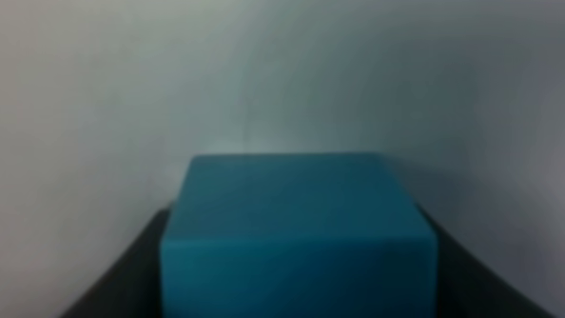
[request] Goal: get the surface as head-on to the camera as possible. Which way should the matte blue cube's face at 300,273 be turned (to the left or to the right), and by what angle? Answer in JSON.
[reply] {"turn": "left", "degrees": 7}
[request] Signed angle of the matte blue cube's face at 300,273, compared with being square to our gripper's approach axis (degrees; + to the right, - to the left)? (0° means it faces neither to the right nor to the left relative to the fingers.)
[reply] 1
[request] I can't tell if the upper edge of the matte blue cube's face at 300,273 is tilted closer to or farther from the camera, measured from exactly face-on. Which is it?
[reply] closer
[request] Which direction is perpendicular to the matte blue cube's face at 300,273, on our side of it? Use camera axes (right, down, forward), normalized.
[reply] [0.08, 0.27, -0.96]
